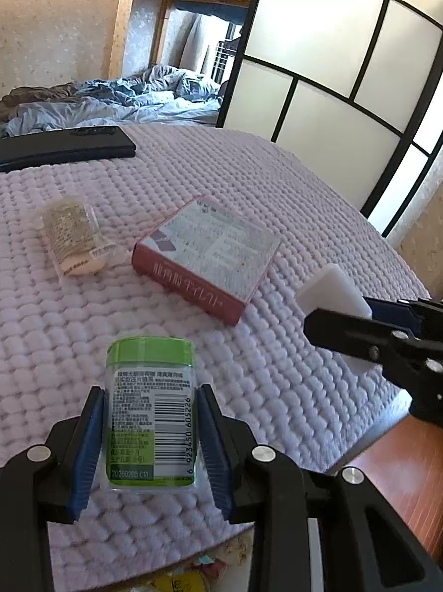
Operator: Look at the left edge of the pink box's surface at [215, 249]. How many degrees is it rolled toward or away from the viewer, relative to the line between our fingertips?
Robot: toward by 8 degrees
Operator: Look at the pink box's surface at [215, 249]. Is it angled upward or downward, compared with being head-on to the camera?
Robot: up
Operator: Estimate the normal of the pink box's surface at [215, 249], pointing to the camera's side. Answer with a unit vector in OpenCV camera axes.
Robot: x=0.33, y=-0.63, z=-0.71
